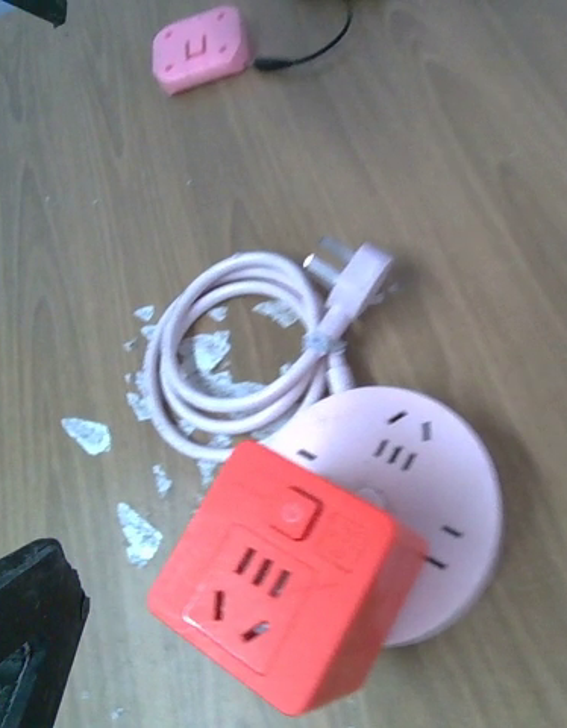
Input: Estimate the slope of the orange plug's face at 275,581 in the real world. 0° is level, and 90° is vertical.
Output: 2 deg
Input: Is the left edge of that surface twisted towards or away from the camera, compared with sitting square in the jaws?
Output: Away
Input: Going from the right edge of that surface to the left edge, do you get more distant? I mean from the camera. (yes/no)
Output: Yes
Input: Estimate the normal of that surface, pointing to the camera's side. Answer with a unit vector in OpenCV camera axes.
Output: (-0.36, -0.38, -0.85)
